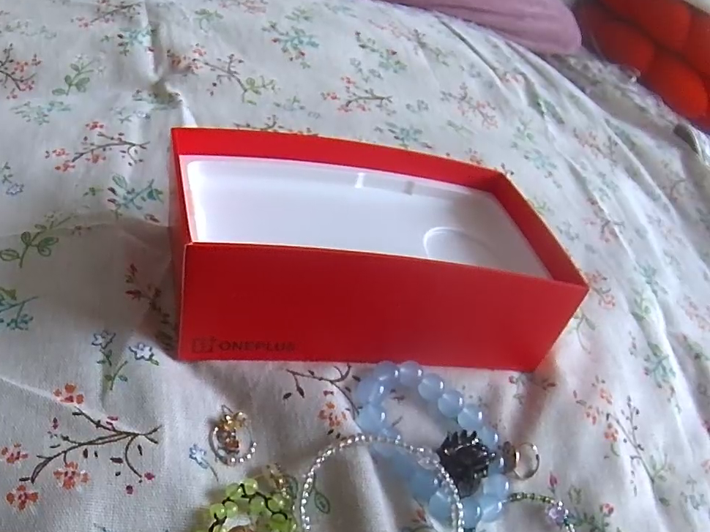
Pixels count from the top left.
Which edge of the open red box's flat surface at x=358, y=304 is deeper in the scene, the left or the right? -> the right edge
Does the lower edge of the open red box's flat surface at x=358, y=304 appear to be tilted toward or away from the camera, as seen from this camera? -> away from the camera
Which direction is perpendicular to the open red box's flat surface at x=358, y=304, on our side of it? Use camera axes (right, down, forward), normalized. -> x=0.27, y=0.61, z=-0.75
